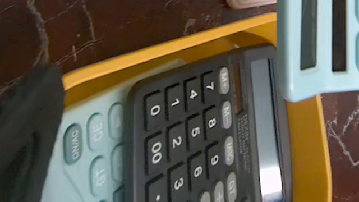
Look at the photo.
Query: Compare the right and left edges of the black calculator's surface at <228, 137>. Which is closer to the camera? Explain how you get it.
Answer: Normal (right, down, forward): [0.71, 0.09, -0.70]
Result: the left edge
